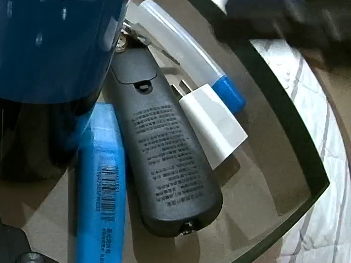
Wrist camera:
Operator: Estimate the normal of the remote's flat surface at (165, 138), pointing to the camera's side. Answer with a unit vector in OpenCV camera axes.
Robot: [0.26, -0.57, -0.78]
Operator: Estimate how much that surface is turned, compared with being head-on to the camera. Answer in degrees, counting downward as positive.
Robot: -35
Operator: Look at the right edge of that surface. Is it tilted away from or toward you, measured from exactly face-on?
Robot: Away
